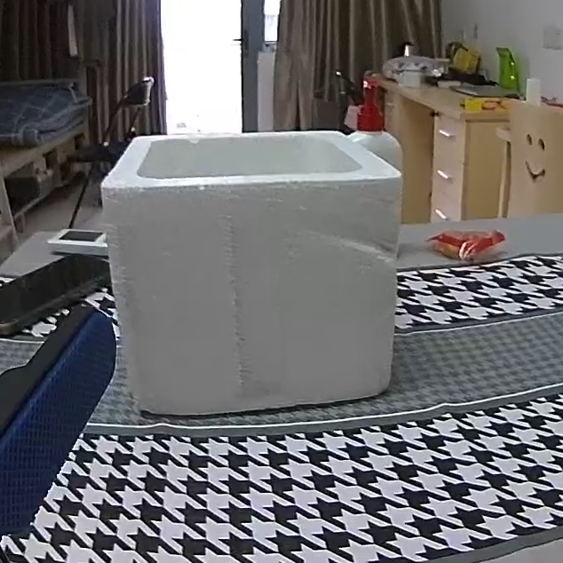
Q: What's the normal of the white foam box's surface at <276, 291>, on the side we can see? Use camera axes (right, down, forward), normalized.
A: x=0.17, y=0.41, z=-0.90
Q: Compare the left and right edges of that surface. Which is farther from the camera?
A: Right
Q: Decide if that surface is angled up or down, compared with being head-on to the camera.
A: Down
